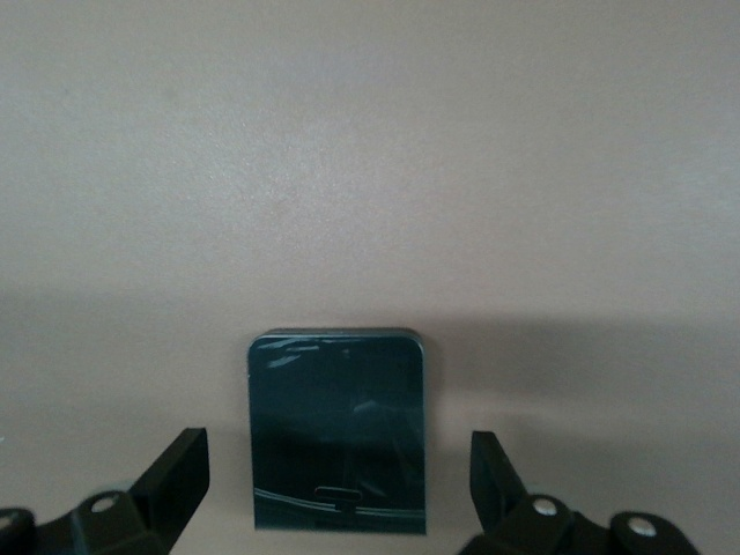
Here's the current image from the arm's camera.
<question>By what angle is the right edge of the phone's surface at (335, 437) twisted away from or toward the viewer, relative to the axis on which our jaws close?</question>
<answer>4 degrees toward</answer>
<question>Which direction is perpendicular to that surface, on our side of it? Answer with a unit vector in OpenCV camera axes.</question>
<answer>[-0.07, 0.04, -1.00]</answer>
